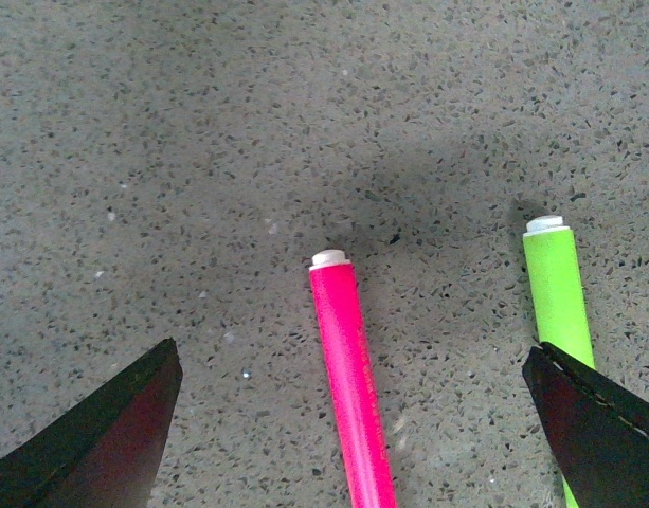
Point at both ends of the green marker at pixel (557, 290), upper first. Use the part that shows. (542, 216) and (573, 368)
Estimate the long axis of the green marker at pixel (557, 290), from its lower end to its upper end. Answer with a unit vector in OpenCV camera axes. x=-0.15, y=-0.98, z=0.11
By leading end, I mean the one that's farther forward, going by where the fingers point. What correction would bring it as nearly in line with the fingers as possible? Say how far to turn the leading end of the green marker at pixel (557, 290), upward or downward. turn it 54° downward
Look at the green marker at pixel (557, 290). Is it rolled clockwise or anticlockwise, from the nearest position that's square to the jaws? anticlockwise
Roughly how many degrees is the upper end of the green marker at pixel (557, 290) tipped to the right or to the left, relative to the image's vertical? 12° to the left
